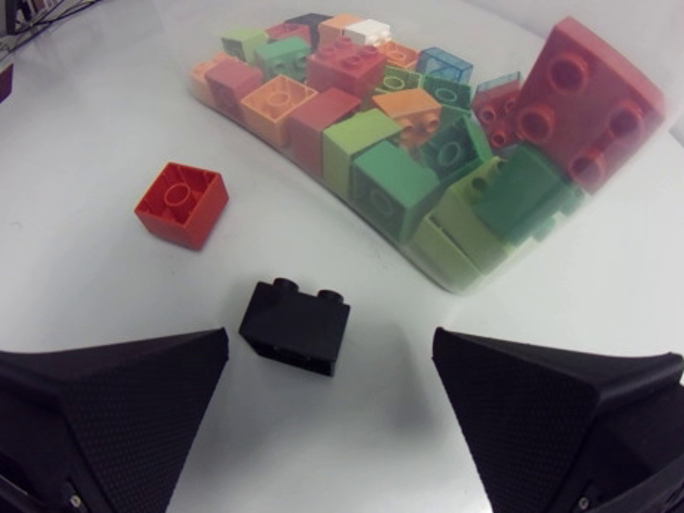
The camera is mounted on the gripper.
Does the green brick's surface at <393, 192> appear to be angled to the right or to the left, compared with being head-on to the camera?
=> to the left
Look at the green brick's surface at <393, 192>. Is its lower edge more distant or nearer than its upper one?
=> more distant
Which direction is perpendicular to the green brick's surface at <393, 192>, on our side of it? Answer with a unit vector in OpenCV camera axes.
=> x=-0.71, y=0.63, z=-0.32
